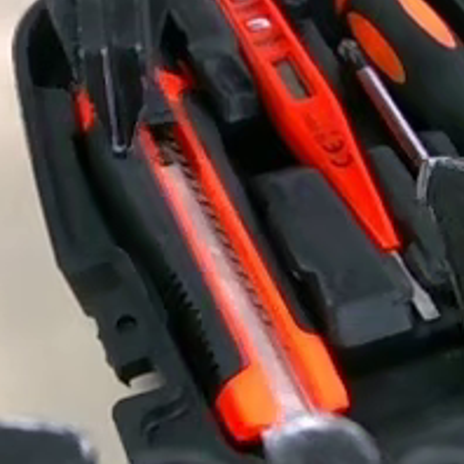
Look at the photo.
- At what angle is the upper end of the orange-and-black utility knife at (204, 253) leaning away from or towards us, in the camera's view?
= 31 degrees away from us
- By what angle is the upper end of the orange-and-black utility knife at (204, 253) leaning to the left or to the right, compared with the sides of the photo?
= 27 degrees to the left
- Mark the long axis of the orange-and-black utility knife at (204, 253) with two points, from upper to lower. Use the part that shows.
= (118, 82) and (294, 434)
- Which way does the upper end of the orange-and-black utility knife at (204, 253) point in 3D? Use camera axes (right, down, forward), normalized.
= (-0.40, -0.77, 0.50)
